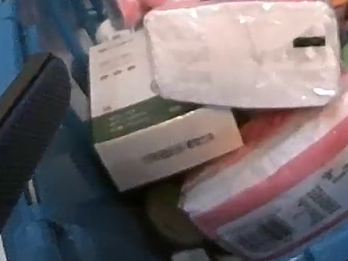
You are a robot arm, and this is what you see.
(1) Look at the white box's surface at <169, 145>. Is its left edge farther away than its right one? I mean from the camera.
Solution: No.
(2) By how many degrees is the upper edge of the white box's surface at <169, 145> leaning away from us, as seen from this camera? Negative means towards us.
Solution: -42
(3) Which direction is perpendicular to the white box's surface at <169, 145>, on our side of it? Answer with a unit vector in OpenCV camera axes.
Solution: (0.14, 0.64, -0.75)
